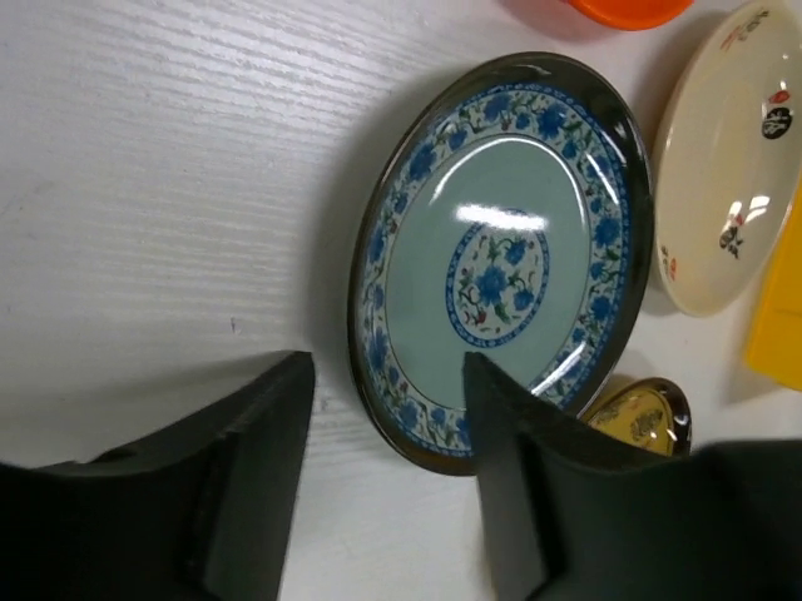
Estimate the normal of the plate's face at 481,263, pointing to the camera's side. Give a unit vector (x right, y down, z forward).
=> (0.54, 0.26, -0.80)
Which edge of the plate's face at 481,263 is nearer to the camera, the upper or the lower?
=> Upper
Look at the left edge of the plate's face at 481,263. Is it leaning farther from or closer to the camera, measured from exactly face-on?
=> Closer
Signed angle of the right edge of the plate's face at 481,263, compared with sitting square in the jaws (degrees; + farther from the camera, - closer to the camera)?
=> 33
